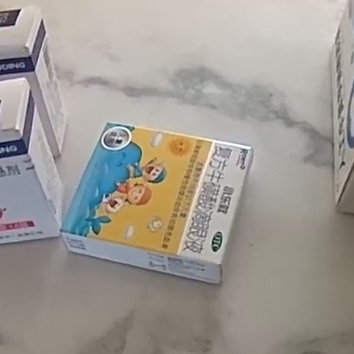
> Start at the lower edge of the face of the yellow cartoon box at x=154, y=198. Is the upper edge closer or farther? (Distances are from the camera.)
farther
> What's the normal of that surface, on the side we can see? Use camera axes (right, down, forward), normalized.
x=-0.04, y=-0.56, z=-0.83
